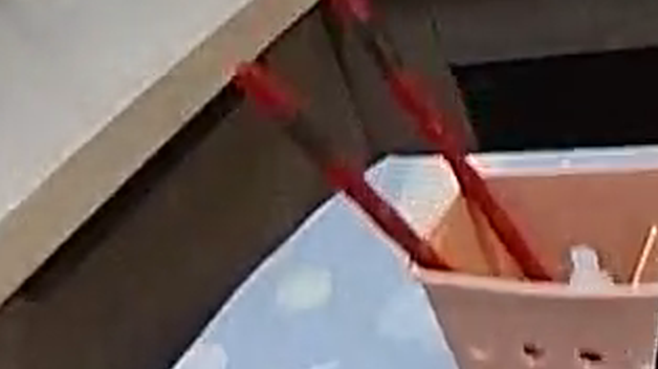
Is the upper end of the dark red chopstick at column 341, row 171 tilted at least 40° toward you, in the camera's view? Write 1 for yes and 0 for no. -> 0
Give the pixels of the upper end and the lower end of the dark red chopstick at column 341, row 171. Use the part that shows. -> column 240, row 63 and column 444, row 276
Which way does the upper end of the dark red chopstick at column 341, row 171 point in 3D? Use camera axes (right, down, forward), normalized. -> [-0.66, -0.67, -0.34]
